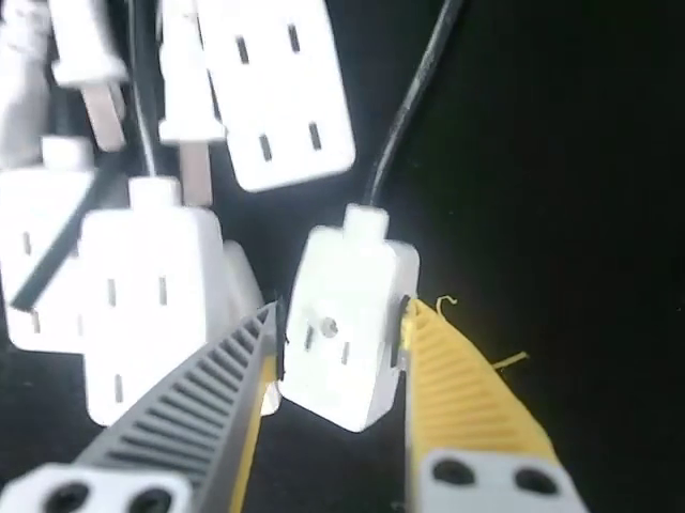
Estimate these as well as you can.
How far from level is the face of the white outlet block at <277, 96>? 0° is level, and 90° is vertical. 6 degrees
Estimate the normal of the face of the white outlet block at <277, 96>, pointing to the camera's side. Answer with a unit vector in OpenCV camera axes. x=0.00, y=0.17, z=-0.99
